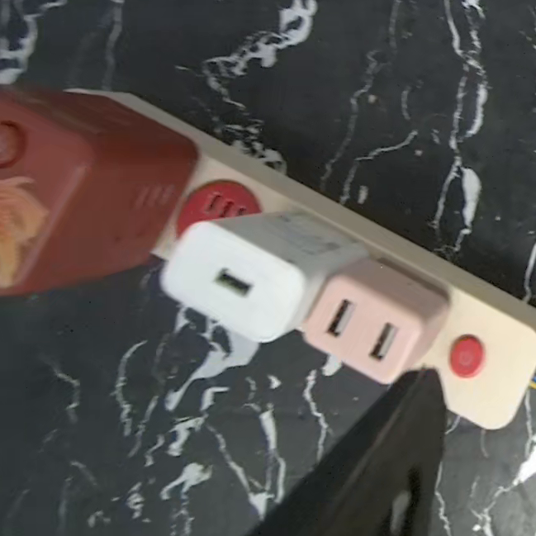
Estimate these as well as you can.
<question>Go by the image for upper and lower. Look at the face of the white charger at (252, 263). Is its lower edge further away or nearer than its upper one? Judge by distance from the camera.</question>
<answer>further away</answer>
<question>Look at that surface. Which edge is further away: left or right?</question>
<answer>the left edge</answer>
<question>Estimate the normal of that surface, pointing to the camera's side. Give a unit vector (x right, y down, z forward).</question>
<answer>[-0.48, 0.14, -0.86]</answer>
